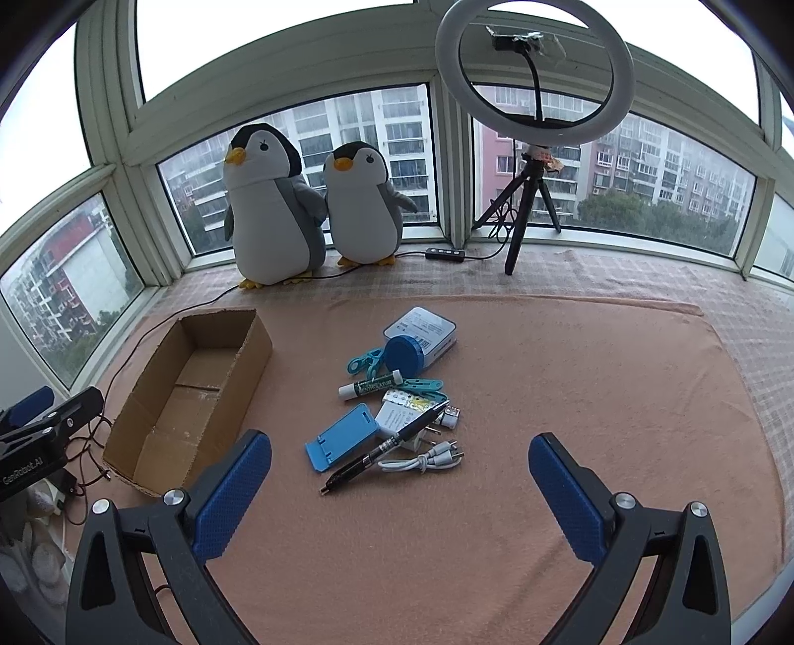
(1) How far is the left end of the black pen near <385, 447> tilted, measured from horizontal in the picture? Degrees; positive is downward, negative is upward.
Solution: 35
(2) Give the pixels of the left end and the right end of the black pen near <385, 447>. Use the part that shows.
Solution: <319, 490> and <449, 401>
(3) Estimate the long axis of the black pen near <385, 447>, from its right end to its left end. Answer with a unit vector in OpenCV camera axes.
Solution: x=-0.81, y=0.57, z=-0.12
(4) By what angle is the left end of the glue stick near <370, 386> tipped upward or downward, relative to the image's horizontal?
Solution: 15 degrees down.
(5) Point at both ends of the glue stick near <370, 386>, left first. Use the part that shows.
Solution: <338, 394> and <402, 377>
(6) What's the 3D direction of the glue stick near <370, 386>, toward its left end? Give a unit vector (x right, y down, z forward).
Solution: x=-0.96, y=0.27, z=0.05
